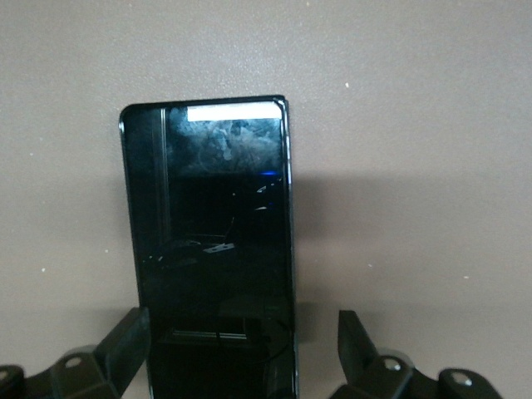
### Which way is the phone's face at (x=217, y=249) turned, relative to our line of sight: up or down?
Down

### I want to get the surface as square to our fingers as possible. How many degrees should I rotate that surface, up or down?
Turn it 2° up

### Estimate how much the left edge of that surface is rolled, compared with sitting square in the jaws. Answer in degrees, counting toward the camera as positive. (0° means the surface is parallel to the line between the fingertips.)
-2

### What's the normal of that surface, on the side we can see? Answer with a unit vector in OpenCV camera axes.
x=-0.04, y=0.15, z=-0.99

